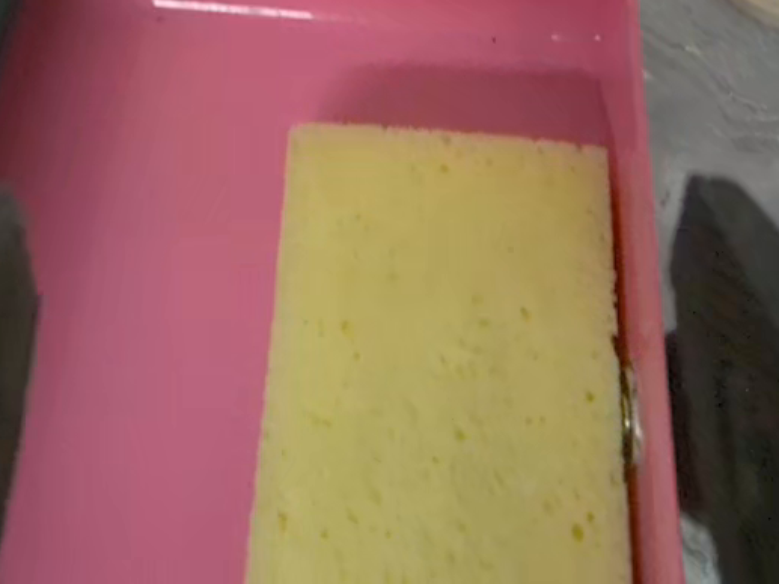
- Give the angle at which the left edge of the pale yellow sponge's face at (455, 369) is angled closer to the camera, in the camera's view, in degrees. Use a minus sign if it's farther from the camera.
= -3
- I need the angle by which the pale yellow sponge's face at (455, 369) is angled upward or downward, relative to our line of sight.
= 8 deg up
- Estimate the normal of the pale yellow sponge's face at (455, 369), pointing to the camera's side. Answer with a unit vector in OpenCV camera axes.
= x=-0.11, y=-0.18, z=-0.98
